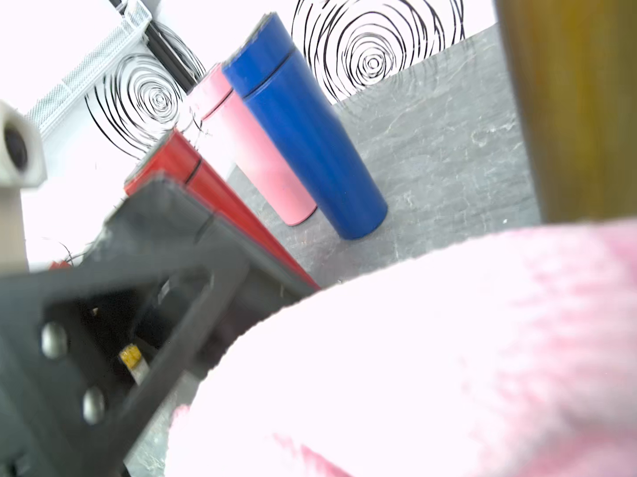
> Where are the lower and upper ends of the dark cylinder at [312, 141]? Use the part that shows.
[370, 232] and [245, 37]
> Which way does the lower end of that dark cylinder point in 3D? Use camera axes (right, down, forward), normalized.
[0.52, 0.63, 0.58]
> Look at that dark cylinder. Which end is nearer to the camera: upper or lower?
upper
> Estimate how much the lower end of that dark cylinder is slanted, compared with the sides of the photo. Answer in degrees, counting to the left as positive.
-33
